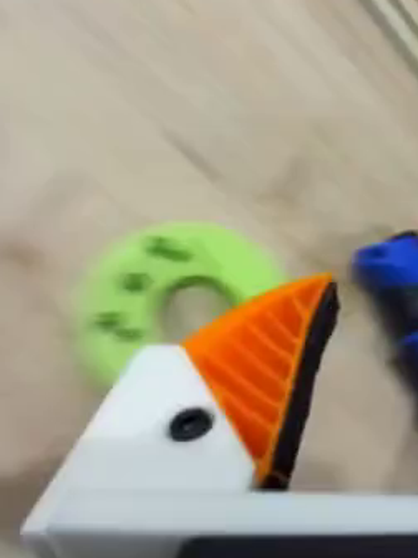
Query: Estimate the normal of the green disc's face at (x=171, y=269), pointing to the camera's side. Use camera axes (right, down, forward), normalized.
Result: [0.18, -0.22, -0.96]
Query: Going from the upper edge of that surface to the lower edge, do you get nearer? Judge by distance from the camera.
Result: Yes.
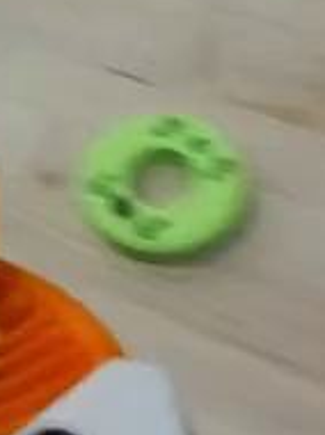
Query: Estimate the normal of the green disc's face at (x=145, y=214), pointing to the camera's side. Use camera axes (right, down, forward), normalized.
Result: [-0.08, -0.45, -0.89]
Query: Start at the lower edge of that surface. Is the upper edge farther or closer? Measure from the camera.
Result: Farther.
